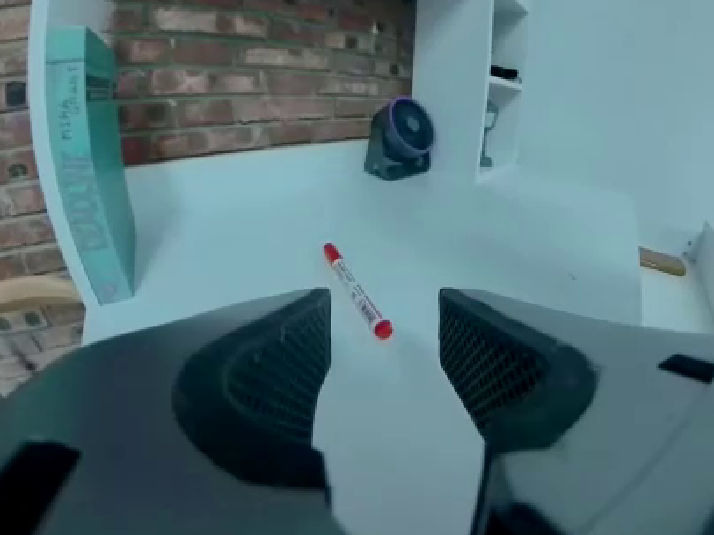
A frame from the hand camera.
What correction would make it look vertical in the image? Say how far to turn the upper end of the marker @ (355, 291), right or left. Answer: turn it right by 34 deg
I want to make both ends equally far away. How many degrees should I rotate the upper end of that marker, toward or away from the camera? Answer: turn it toward the camera by 47 deg
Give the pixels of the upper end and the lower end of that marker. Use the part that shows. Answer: (324, 244) and (388, 339)
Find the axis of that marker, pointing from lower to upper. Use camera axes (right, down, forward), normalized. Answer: (-0.40, -0.53, 0.75)
